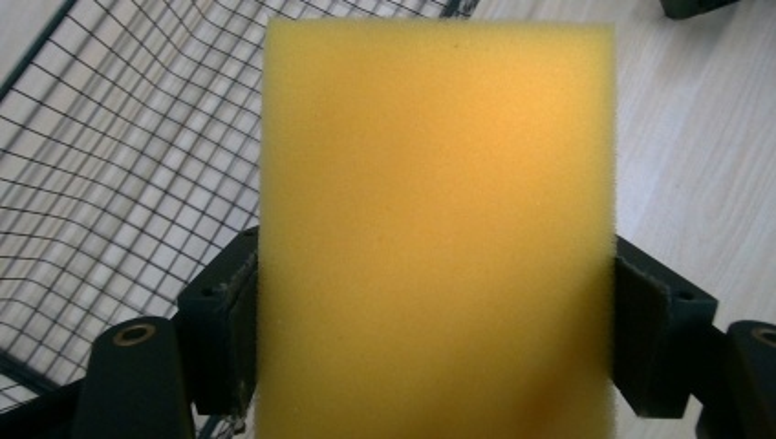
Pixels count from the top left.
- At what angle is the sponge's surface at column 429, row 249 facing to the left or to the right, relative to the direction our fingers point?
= To the right by 1 deg
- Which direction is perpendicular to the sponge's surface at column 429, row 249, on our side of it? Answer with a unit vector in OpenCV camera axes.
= (0.02, 0.04, -1.00)
